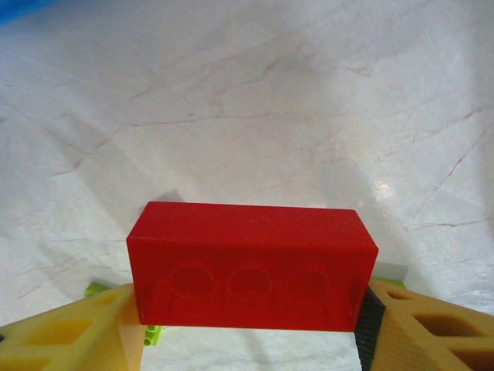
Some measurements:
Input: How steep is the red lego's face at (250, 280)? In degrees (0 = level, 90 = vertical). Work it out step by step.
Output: Normal (right, down, forward): (-0.01, 0.38, -0.92)
Up: (-0.09, 0.34, -0.94)
Result: 5°.
